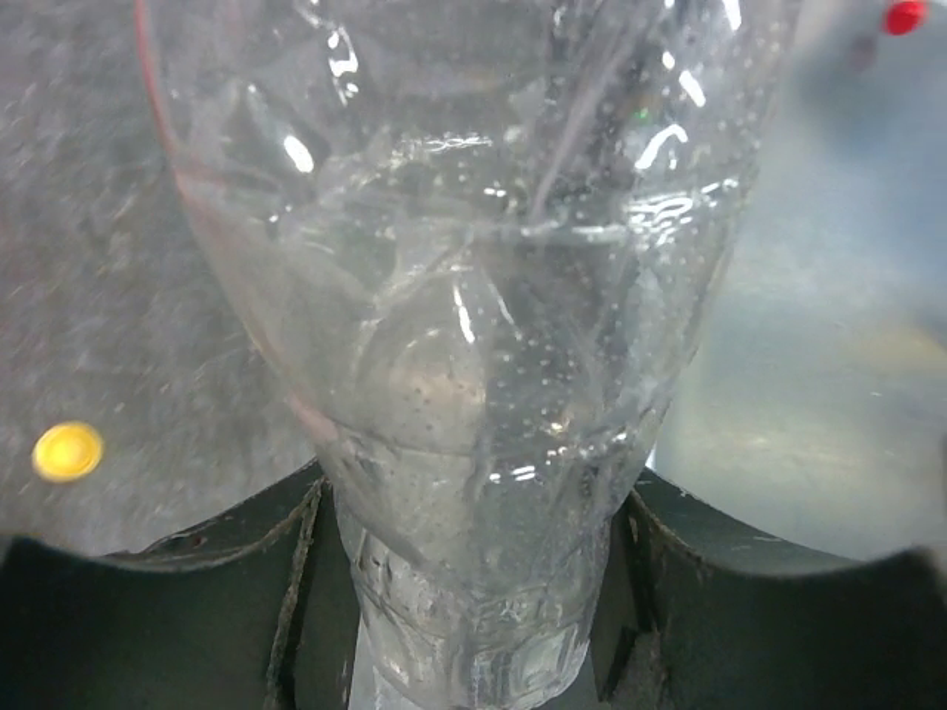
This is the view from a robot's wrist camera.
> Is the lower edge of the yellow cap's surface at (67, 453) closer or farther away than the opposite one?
Closer.
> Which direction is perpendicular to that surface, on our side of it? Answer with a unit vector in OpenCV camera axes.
(0.31, -0.32, -0.90)
